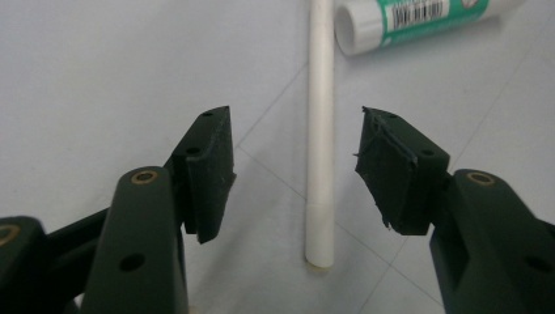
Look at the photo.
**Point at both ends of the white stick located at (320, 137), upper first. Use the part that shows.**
(321, 0) and (320, 267)

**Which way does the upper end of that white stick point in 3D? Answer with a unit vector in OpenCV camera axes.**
[0.04, -0.97, 0.24]

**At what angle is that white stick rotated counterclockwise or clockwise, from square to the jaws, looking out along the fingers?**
3° clockwise.

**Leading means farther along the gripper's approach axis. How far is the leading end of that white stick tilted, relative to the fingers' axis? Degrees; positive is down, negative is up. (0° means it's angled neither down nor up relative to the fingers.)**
-59

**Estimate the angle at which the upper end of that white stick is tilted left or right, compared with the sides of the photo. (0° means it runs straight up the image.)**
0°.

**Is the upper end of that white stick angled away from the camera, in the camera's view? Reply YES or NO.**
YES

